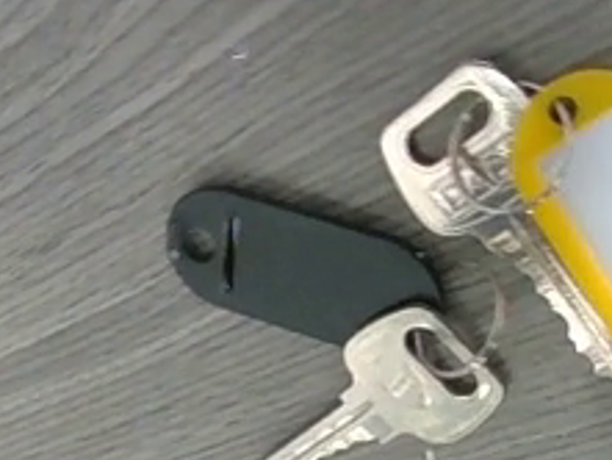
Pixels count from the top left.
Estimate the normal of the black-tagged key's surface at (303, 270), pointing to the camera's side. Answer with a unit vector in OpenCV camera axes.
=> [-0.40, 0.37, -0.83]
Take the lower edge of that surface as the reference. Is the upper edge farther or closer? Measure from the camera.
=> closer
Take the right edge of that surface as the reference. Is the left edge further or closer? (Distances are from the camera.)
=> further
